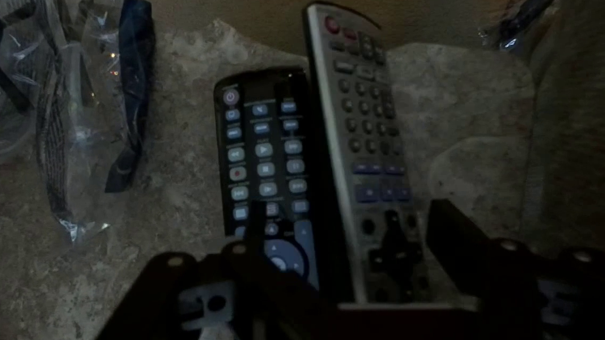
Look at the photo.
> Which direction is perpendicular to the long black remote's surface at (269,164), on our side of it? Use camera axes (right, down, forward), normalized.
x=-0.15, y=-0.16, z=-0.98
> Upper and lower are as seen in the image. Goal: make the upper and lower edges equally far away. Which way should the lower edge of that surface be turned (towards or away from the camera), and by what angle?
turn it away from the camera by 10 degrees
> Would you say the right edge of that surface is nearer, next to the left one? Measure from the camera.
yes
